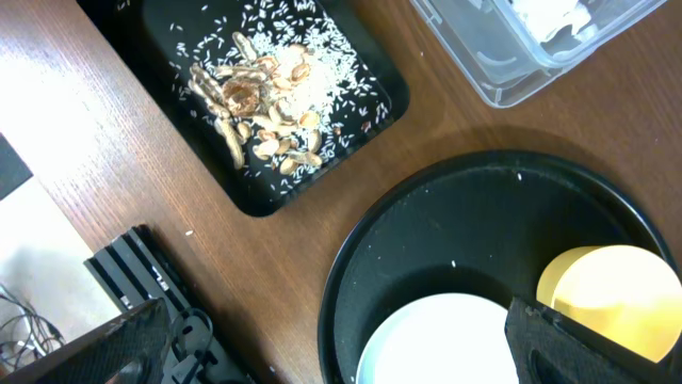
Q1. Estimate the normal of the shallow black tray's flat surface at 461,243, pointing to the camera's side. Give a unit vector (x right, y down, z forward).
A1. x=0.01, y=0.06, z=-1.00

